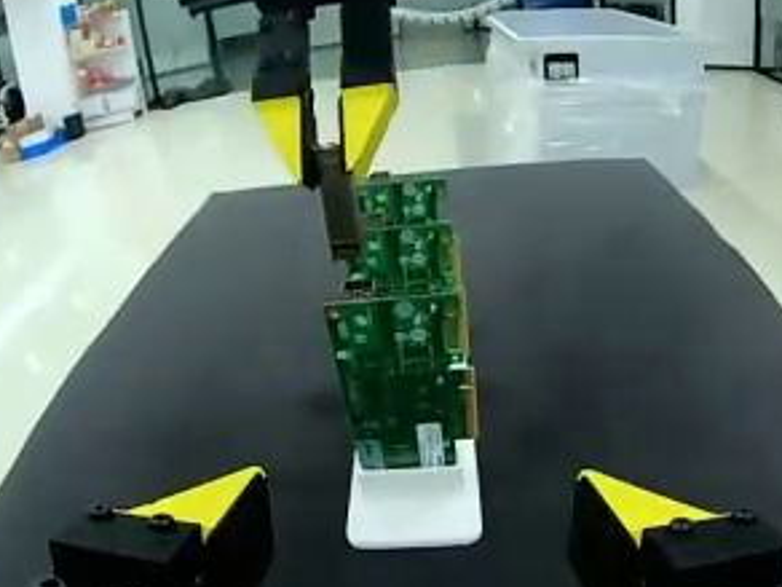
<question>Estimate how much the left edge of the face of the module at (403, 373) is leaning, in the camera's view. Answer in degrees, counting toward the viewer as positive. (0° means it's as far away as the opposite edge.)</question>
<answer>0</answer>
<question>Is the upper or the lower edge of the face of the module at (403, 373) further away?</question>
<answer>Lower.</answer>
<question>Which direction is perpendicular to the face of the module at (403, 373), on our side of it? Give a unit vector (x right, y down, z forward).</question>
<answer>x=-0.02, y=0.50, z=-0.87</answer>
